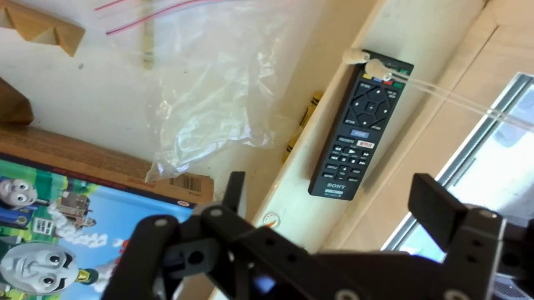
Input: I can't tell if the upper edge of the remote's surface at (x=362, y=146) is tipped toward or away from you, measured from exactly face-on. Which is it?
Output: toward me
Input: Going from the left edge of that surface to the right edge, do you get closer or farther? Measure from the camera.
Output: farther
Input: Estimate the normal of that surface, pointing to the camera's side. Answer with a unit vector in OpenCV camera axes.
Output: x=0.17, y=0.43, z=-0.89
